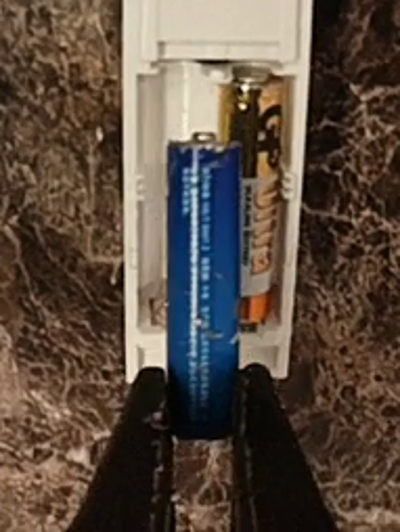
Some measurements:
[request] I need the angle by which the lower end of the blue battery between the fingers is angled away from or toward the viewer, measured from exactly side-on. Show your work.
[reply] Ends: lower (203,438); upper (204,135)
Axis, upper to lower (right, down, forward): x=0.00, y=0.94, z=0.34
Result: away from the viewer by 23 degrees
